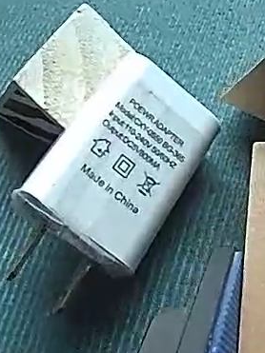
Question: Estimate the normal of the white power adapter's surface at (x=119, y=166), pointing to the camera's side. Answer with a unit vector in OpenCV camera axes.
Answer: (0.35, -0.18, -0.92)

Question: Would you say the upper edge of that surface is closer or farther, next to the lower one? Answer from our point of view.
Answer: farther

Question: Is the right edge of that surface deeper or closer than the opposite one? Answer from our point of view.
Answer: deeper

